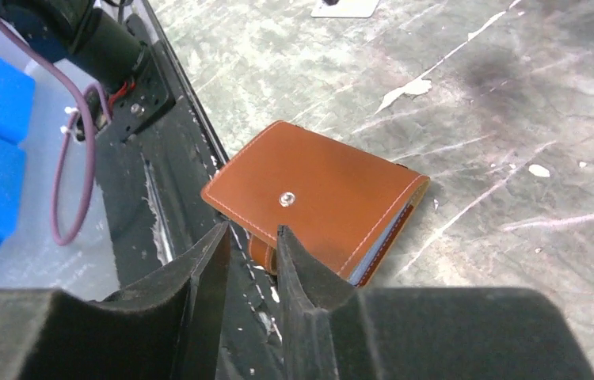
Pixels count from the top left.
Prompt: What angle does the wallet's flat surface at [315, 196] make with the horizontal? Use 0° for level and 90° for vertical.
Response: 17°.

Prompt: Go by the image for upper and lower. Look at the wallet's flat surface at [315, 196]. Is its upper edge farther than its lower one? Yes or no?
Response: Yes.

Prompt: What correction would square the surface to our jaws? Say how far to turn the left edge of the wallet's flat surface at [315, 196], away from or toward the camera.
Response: Turn it 17° toward the camera.

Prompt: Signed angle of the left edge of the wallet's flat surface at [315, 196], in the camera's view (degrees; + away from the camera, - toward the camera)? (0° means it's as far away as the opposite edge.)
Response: 12

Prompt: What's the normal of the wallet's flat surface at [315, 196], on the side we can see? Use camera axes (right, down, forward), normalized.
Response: [-0.22, -0.58, -0.78]

